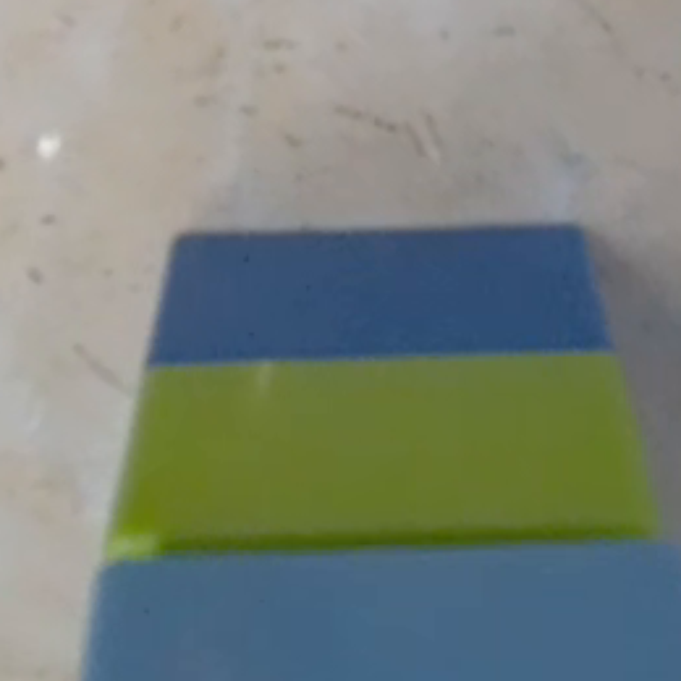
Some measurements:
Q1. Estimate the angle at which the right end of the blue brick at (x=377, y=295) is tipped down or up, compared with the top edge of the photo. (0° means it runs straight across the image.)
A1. up by 2 degrees

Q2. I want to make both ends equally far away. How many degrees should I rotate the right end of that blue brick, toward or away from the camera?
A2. 0 degrees

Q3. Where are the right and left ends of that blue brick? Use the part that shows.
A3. (x=606, y=286) and (x=147, y=304)

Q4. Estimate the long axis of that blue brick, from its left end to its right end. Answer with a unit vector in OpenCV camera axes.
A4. [1.00, -0.03, -0.02]

